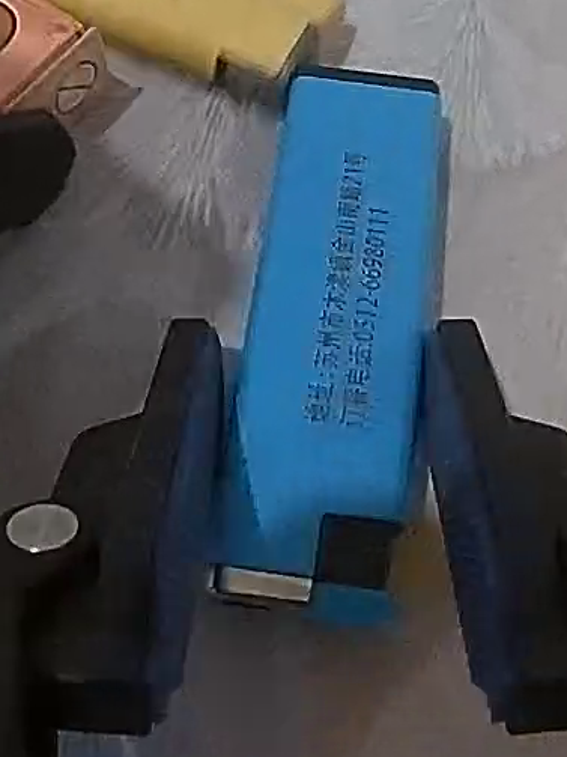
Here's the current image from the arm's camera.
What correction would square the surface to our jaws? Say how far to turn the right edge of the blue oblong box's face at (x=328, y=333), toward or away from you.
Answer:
turn it toward me by 3°
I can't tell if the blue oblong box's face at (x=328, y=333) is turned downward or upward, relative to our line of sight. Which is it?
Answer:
upward
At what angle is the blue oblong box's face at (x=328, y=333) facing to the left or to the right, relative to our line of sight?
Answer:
to the right by 5°
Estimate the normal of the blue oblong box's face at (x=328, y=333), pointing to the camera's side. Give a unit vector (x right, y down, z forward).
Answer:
x=0.03, y=-0.35, z=-0.93
